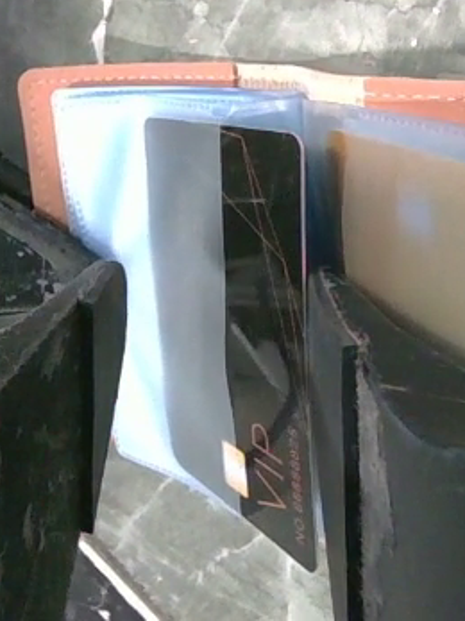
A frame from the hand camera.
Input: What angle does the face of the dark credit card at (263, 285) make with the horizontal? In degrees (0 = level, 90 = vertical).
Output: 8 degrees.
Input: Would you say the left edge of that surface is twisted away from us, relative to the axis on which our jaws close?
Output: Yes.
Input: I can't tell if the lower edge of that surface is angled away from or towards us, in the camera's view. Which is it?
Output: Away.
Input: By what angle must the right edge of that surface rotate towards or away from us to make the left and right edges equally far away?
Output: Turn it away from us by 50 degrees.
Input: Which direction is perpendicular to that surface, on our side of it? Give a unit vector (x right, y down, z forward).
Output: [-0.78, 0.23, -0.59]
